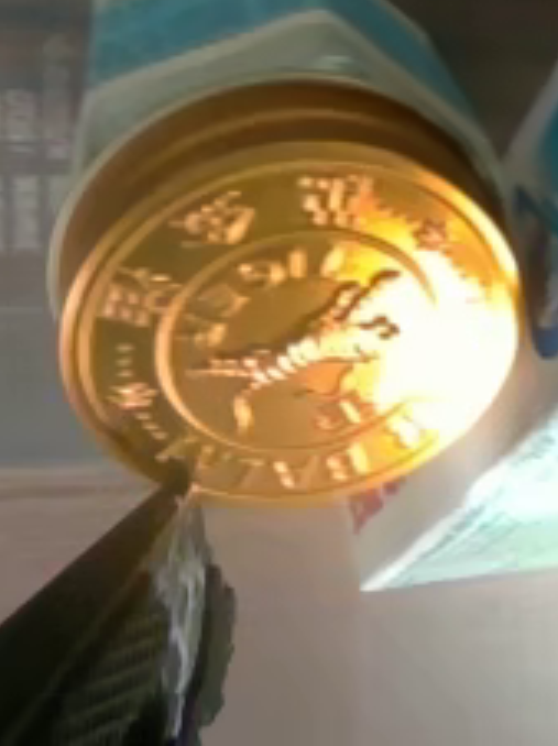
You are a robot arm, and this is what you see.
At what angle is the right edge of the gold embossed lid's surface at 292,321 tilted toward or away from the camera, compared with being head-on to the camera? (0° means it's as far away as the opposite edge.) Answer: 5 degrees away from the camera
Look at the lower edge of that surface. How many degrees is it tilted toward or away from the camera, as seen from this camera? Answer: 34 degrees away from the camera
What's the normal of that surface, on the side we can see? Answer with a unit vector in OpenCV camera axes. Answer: [0.06, 0.60, -0.80]
